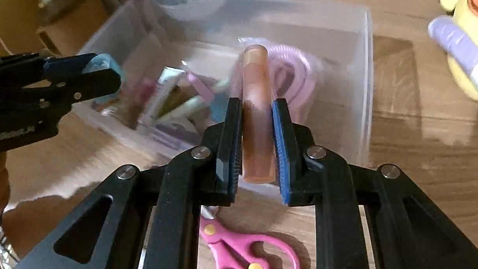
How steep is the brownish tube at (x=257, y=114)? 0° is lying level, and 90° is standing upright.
1°.
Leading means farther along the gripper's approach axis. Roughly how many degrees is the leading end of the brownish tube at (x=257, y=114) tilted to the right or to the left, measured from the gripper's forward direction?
1° left.
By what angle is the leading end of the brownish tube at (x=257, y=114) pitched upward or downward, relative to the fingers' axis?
28° up.
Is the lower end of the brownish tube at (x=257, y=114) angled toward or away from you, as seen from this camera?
Toward.
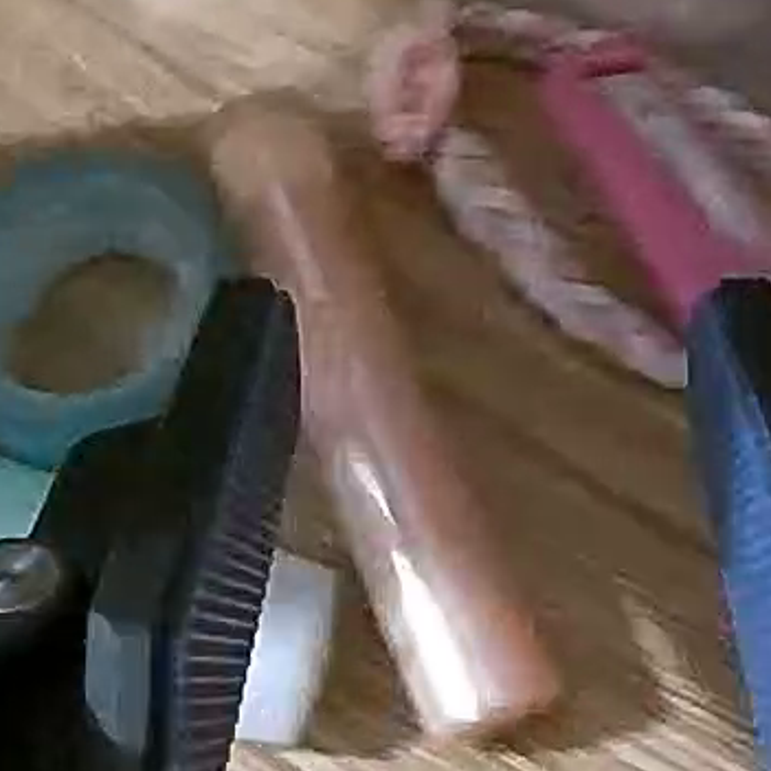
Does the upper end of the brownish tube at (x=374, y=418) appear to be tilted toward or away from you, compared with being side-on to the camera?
Away.
